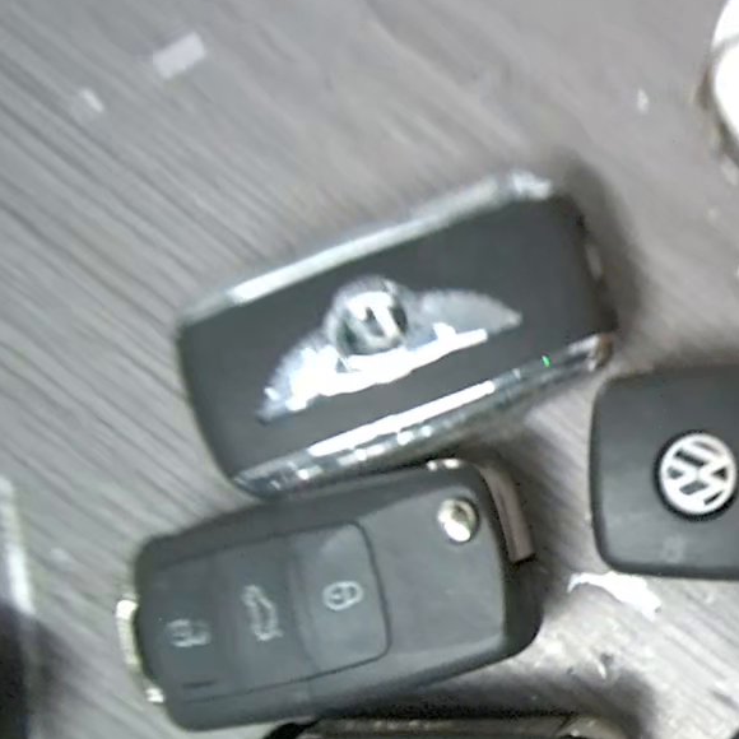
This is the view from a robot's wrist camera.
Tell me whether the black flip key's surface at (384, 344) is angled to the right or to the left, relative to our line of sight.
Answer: Left.
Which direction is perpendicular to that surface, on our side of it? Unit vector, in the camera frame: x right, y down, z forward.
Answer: [-0.51, 0.01, -0.86]
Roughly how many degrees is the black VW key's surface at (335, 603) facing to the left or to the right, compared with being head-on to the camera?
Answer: Left by 34 degrees.
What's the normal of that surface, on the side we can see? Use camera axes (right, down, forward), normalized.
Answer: [-0.54, 0.00, -0.84]
